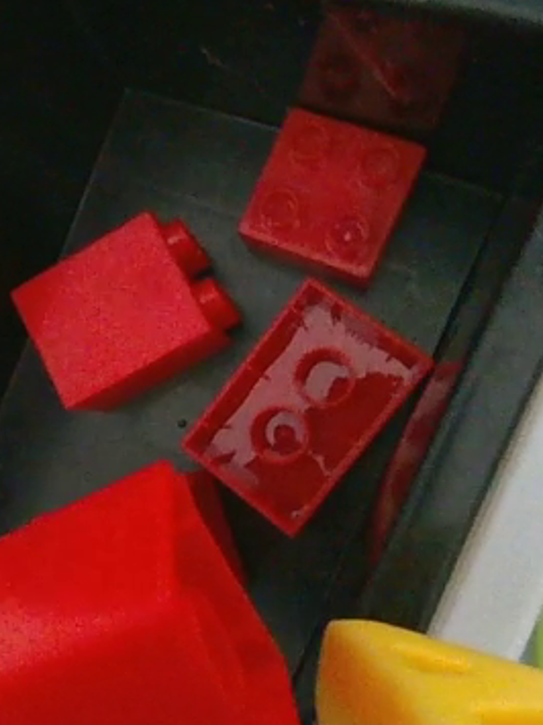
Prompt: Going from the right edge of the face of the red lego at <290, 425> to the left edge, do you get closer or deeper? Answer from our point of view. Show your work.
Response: Normal (right, down, forward): (-0.17, -0.11, -0.98)
Result: Deeper

